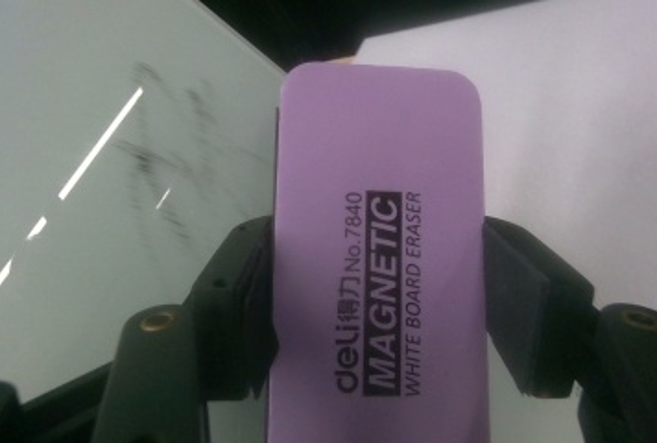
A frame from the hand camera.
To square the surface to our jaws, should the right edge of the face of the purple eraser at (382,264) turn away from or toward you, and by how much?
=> Turn it 5 deg toward me.
